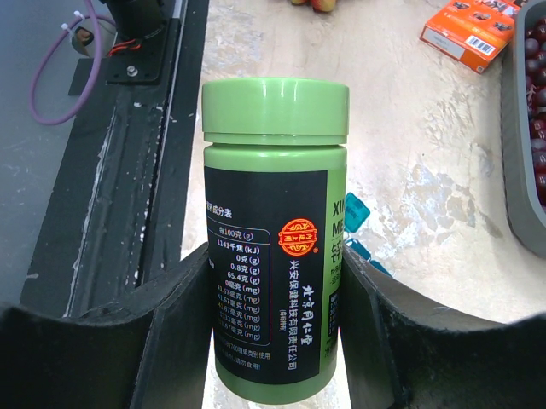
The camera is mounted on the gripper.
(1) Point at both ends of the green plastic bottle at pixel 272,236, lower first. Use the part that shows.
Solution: 279,404 and 266,78
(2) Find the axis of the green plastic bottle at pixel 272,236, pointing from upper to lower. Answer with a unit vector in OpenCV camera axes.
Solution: x=0.04, y=0.98, z=0.20
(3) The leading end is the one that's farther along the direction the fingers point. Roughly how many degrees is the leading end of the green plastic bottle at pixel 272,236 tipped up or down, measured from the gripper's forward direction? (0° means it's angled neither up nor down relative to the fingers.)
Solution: 52° up
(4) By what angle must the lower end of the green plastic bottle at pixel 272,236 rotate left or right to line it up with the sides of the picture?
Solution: turn it 2° left
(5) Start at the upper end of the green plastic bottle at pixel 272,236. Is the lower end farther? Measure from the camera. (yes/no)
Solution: yes
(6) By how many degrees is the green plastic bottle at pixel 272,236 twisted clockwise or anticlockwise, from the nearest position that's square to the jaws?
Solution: 2° anticlockwise
